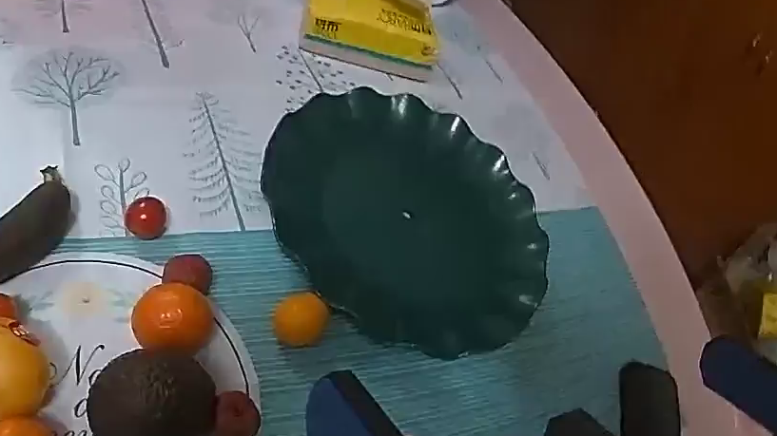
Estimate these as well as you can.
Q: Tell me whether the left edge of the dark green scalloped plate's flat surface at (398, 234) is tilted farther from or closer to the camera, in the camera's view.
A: closer
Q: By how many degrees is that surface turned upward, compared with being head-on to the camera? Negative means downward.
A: 39
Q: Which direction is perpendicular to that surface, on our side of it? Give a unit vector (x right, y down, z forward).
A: (0.36, -0.61, -0.71)
